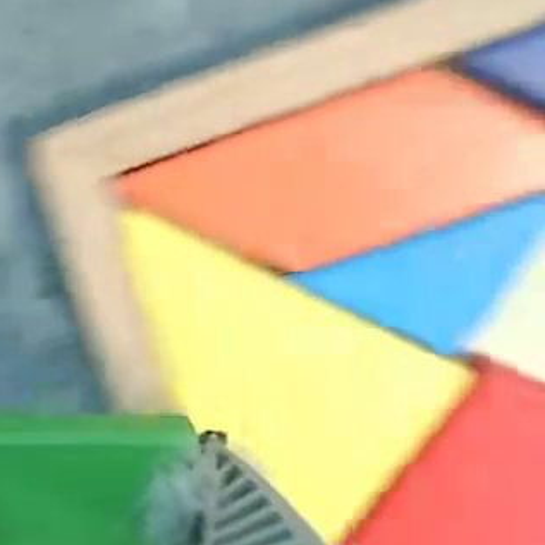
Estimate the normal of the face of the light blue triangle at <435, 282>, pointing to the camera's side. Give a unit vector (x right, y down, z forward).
(0.25, 0.28, -0.93)
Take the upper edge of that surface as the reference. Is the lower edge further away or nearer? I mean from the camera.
further away
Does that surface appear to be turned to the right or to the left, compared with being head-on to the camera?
right
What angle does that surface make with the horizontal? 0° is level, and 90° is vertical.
0 deg
